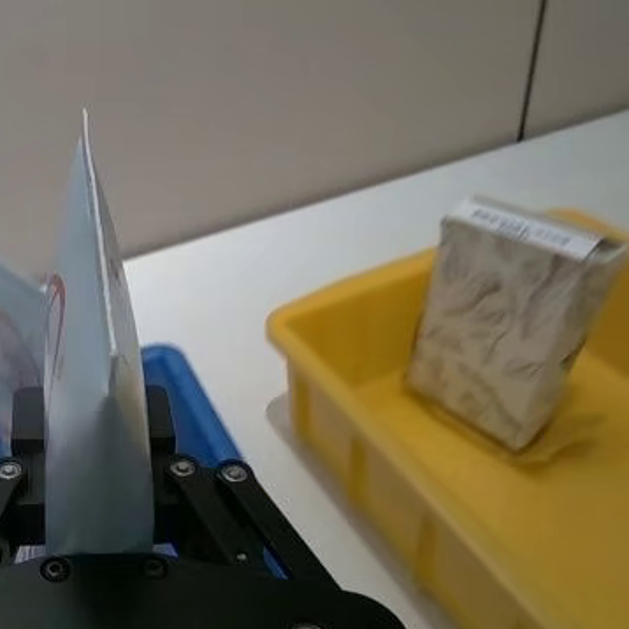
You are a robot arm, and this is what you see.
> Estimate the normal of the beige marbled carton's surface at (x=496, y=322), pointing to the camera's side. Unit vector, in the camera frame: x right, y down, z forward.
x=-0.69, y=0.37, z=-0.63
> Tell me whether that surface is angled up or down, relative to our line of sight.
Down
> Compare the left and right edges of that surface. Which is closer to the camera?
Right
